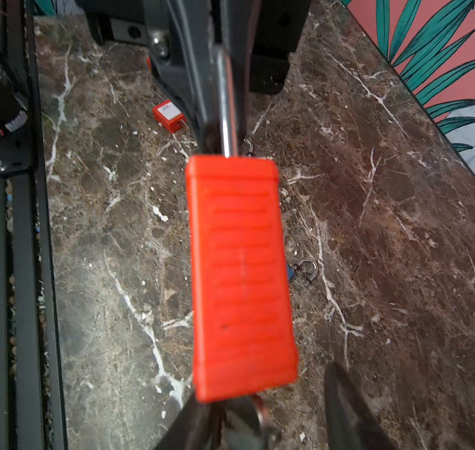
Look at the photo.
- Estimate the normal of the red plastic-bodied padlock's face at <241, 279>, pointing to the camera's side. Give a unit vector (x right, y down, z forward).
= (0.14, -0.26, -0.96)
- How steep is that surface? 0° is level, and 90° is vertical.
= 13°
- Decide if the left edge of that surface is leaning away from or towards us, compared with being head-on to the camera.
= towards
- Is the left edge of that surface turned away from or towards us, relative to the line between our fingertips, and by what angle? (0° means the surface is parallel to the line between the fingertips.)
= 15° towards
